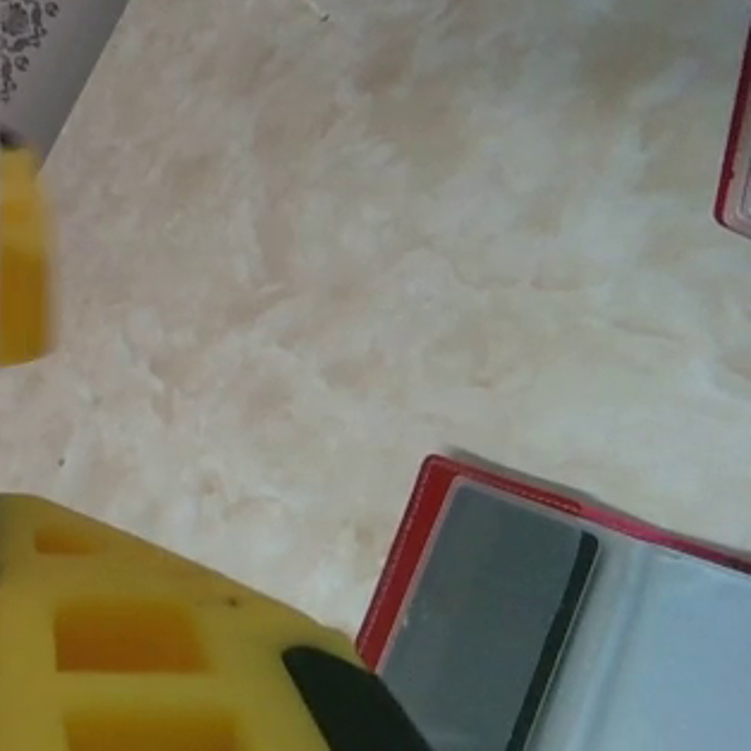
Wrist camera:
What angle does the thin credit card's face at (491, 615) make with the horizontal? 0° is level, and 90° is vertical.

3 deg

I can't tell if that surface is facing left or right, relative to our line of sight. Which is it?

left

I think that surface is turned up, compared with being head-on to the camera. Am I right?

yes

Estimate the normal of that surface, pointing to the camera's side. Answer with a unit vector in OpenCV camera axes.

[-0.62, -0.41, -0.67]

